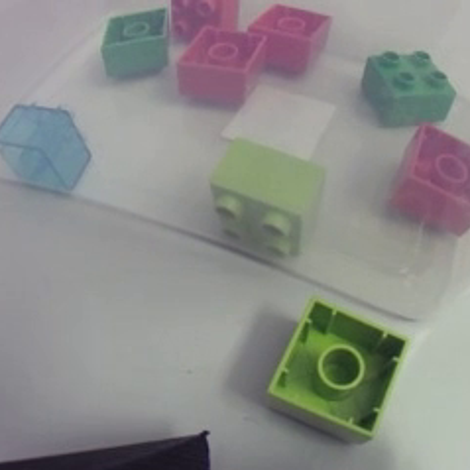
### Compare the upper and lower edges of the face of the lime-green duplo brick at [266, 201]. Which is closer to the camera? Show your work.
Normal (right, down, forward): (-0.41, 0.82, -0.40)
Result: Upper.

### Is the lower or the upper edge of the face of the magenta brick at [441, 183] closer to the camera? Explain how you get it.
Normal (right, down, forward): (-0.39, 0.84, -0.38)
Result: Upper.

